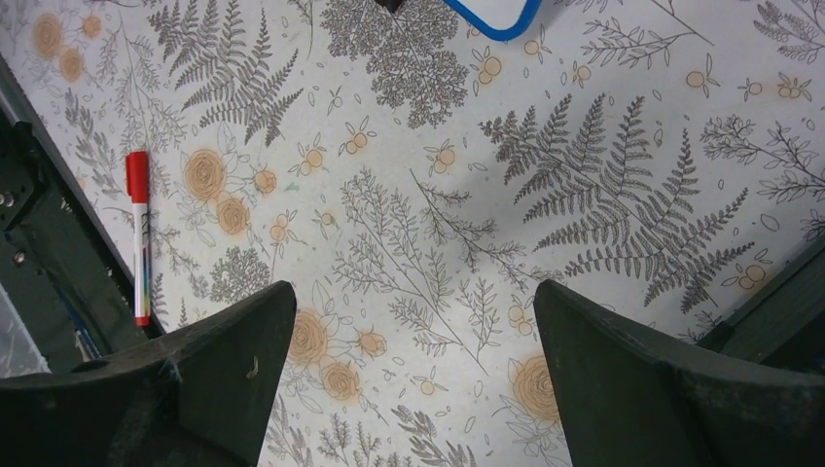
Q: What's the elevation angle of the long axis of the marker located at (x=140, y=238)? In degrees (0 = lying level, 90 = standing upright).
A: 1°
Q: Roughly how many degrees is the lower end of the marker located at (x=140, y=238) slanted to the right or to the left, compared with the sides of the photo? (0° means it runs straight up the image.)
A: right by 2°
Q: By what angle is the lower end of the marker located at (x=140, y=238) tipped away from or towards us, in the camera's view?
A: away by 2°
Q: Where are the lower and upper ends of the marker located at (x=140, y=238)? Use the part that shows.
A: (x=143, y=326) and (x=138, y=150)
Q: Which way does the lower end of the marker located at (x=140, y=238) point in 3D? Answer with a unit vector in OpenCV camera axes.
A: (0.00, 1.00, 0.02)
